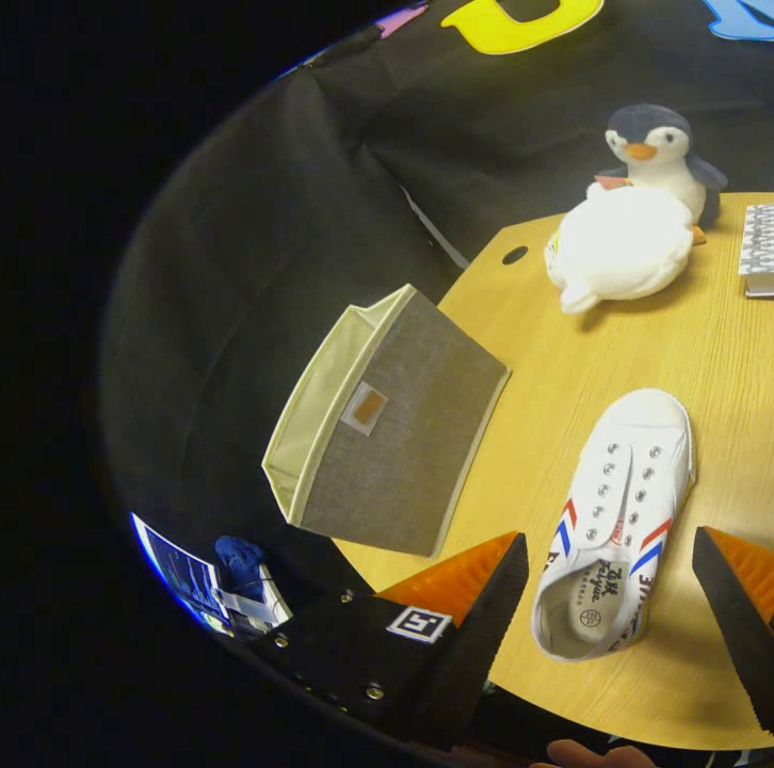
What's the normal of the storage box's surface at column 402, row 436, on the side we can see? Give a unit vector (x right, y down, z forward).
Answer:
(0.49, 0.04, -0.87)
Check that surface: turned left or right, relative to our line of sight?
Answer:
Right
